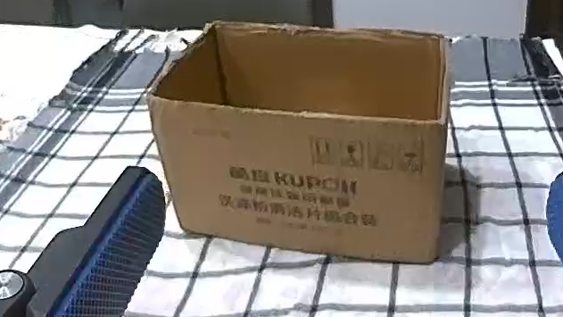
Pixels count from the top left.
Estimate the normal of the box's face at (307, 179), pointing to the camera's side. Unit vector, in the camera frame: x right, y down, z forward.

[-0.29, 0.62, -0.73]

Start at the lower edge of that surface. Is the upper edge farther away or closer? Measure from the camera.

closer

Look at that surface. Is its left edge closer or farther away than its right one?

farther away

